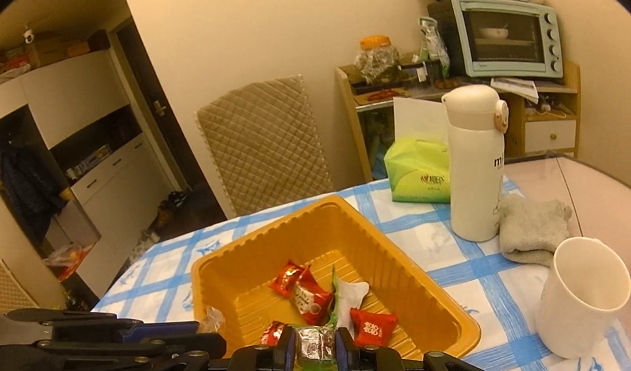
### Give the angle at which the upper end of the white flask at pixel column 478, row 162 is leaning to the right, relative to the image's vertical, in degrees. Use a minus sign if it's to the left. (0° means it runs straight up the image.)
2

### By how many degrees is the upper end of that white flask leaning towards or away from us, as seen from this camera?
Towards us by 25°.

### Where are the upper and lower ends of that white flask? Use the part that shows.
column 476, row 84 and column 471, row 240

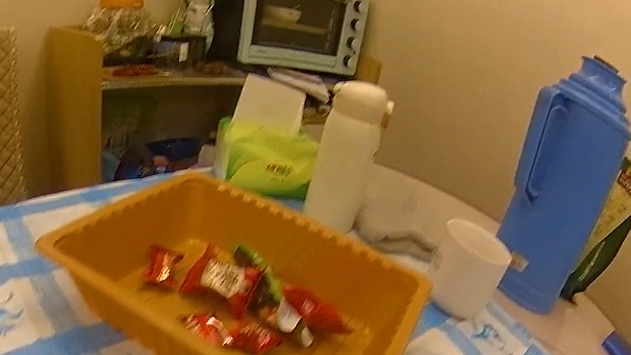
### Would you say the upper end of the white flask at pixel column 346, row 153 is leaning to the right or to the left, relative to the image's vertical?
To the right.

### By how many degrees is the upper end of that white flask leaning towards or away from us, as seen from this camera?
Towards us by 17°.

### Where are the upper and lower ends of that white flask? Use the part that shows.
column 364, row 81 and column 326, row 226

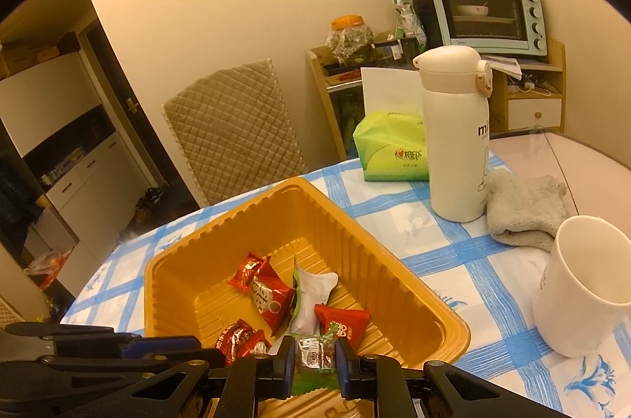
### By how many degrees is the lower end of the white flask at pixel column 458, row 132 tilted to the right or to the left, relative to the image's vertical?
To the right by 1°.

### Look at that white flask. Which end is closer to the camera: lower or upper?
The upper end.

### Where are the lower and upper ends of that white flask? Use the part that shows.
column 454, row 221 and column 452, row 45

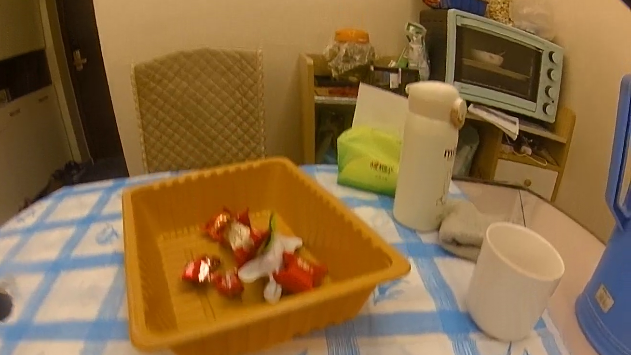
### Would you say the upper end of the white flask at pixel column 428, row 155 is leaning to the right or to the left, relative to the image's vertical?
To the right.

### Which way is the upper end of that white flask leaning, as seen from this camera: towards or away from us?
Towards us.

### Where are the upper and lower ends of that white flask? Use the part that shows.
column 437, row 81 and column 413, row 229

